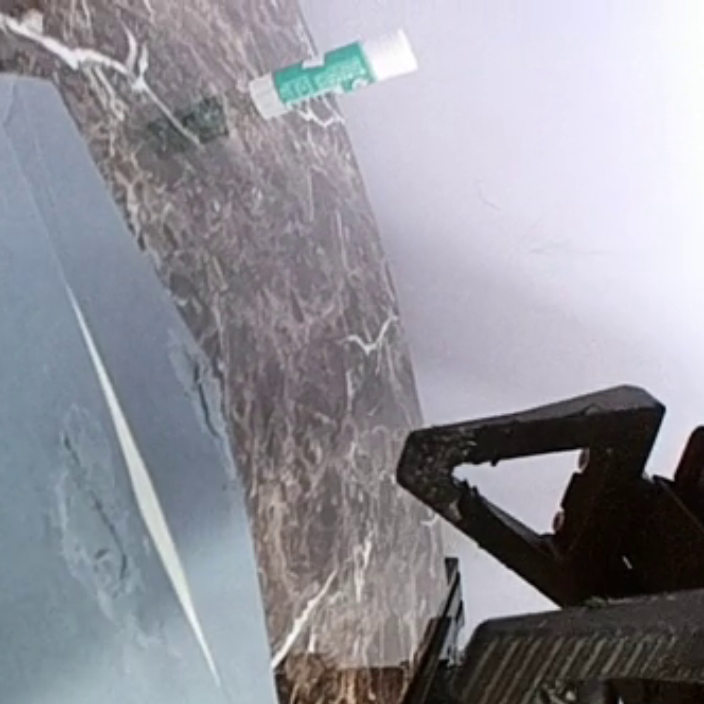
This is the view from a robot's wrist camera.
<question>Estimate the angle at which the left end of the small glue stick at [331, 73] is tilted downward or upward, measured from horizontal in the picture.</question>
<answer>18° downward</answer>
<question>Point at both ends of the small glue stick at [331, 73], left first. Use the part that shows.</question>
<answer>[253, 100] and [411, 48]</answer>
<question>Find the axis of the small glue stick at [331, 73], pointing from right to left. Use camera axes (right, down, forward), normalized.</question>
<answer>(-0.96, 0.20, 0.21)</answer>
